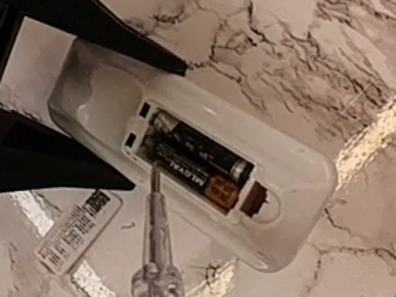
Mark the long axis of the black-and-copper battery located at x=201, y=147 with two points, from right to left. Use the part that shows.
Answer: x=249, y=177 and x=153, y=118
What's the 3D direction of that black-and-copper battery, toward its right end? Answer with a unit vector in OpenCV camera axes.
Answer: x=0.78, y=0.49, z=-0.38
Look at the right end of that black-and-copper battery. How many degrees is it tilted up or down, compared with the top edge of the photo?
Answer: Down by 32 deg
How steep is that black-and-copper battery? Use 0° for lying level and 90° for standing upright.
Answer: 9 deg
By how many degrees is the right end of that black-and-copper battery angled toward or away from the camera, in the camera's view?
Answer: Toward the camera by 22 deg
